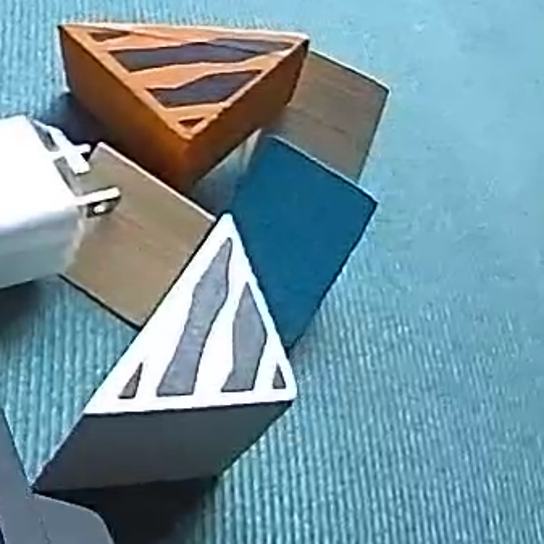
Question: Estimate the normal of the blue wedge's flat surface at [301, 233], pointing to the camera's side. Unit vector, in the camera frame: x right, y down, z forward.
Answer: x=0.11, y=-0.04, z=-0.99

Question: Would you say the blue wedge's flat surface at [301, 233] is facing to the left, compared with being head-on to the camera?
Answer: No.

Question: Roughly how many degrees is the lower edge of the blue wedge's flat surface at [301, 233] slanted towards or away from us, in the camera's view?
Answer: 4° towards.

